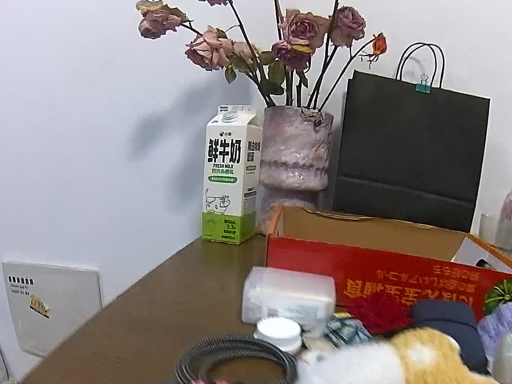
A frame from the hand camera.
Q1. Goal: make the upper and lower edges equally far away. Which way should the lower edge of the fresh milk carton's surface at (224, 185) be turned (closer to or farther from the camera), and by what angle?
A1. Turn it 5° closer to the camera.

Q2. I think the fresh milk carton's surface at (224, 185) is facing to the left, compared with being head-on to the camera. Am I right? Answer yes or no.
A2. Yes.

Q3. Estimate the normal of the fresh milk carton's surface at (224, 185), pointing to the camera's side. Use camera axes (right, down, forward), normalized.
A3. (-0.34, 0.09, -0.94)

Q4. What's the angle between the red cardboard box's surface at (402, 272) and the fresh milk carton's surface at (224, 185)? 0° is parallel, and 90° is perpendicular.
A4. 14°.

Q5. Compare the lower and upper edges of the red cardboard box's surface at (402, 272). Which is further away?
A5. The lower edge.

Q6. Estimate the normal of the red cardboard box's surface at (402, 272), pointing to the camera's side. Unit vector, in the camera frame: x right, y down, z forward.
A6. (-0.12, 0.15, -0.98)

